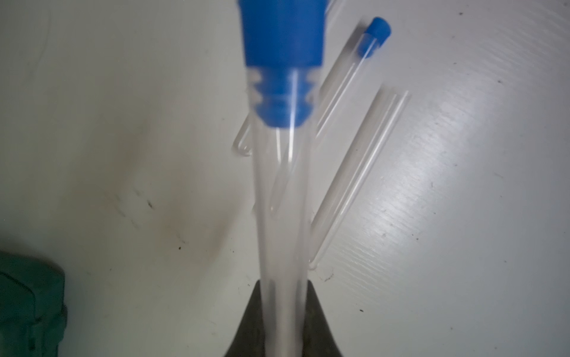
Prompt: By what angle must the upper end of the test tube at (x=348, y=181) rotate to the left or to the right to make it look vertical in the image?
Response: Turn it 27° left.

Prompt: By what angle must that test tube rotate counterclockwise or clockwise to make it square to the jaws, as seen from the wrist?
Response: Turn it 27° CCW.

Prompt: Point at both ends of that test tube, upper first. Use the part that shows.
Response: (x=396, y=87) and (x=305, y=265)

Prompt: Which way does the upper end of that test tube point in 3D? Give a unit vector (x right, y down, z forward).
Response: (0.43, -0.89, -0.17)

